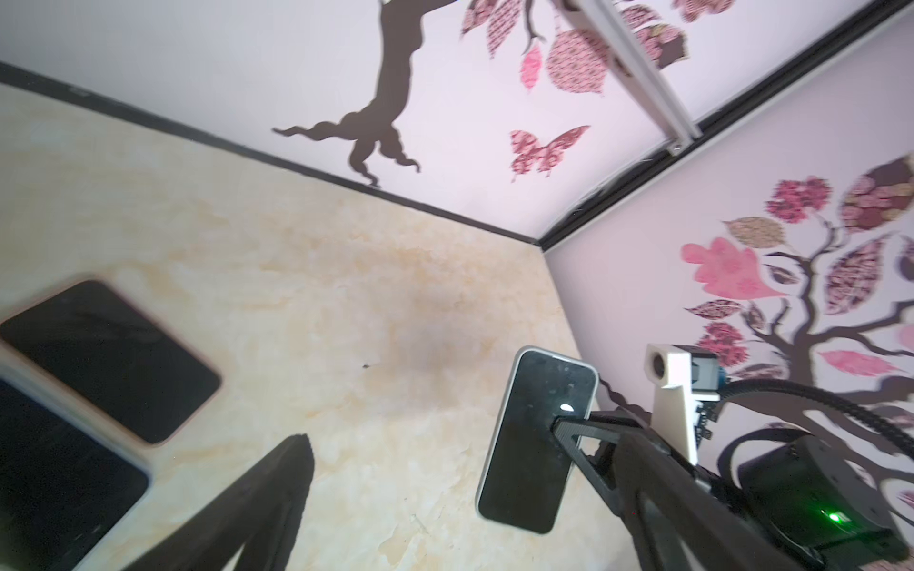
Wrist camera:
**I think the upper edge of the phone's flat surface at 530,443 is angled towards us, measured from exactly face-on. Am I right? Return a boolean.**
True

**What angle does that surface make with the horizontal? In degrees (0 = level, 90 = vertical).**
51 degrees

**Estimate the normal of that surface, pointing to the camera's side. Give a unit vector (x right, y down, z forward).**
x=0.03, y=0.09, z=-1.00

